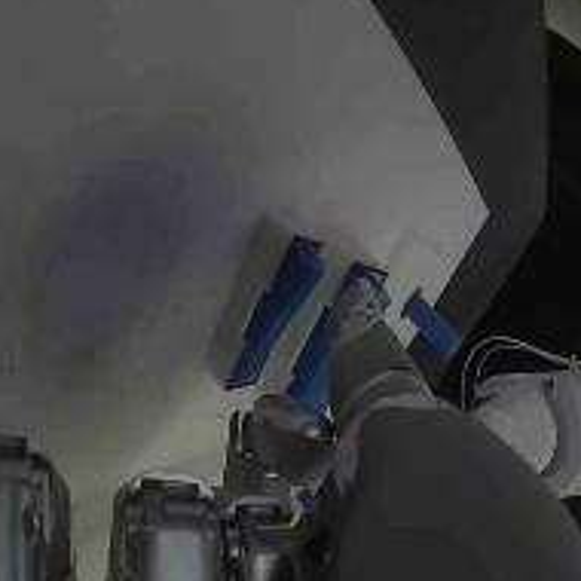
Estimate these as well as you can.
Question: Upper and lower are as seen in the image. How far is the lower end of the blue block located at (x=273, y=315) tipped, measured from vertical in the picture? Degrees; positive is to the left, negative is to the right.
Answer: 28

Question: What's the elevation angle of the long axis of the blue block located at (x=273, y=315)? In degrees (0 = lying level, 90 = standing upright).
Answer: 5°.

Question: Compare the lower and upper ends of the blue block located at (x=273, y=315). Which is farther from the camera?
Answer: The lower end.

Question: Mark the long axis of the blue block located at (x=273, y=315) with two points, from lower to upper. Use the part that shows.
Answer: (x=233, y=392) and (x=315, y=239)

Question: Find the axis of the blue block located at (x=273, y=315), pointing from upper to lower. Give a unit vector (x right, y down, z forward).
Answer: x=-0.53, y=0.79, z=0.32

